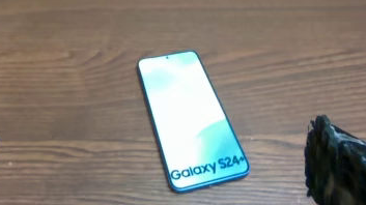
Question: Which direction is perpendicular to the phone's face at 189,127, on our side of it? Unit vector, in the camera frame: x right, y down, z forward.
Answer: x=0.07, y=-0.58, z=-0.81

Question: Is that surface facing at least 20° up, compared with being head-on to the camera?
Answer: yep

